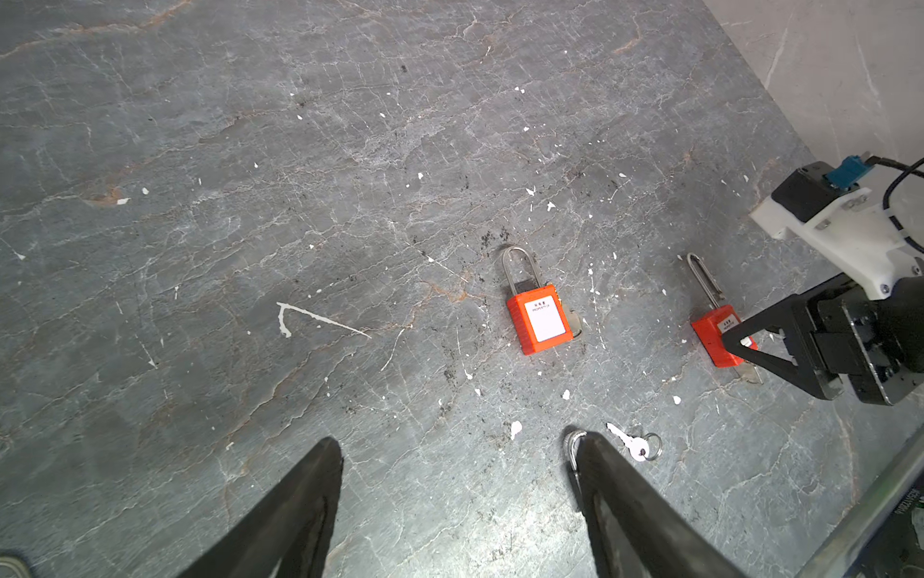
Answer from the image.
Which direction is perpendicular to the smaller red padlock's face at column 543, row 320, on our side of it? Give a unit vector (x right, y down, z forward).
[0.26, -0.31, -0.92]
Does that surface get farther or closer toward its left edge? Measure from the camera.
closer
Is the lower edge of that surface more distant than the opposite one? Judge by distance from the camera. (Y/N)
N
